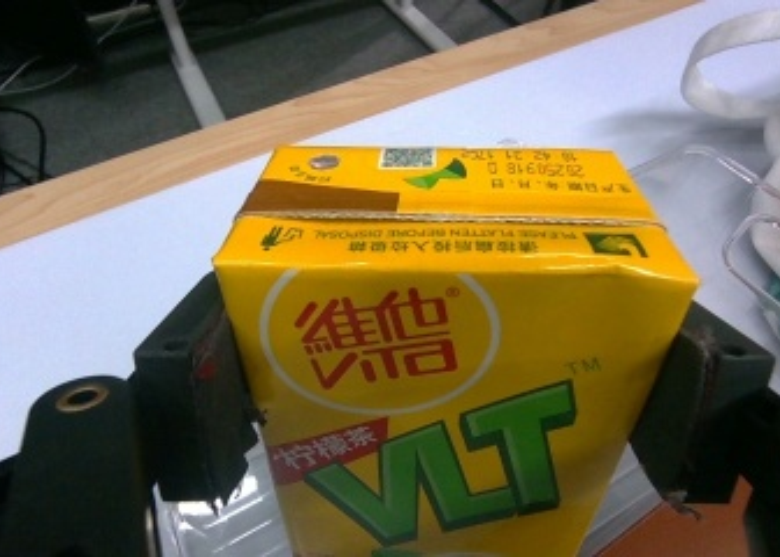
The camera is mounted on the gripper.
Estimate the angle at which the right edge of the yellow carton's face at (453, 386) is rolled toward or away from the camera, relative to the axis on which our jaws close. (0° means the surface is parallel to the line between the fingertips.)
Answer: 3° toward the camera
